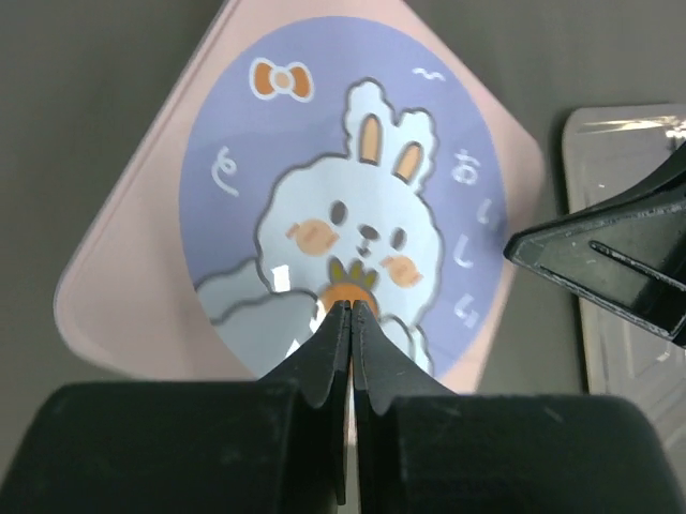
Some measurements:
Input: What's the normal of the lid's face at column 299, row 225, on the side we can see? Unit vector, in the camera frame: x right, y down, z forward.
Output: [0.51, 0.05, -0.86]
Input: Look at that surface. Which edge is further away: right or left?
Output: right
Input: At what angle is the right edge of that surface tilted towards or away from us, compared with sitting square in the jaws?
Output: 32 degrees away
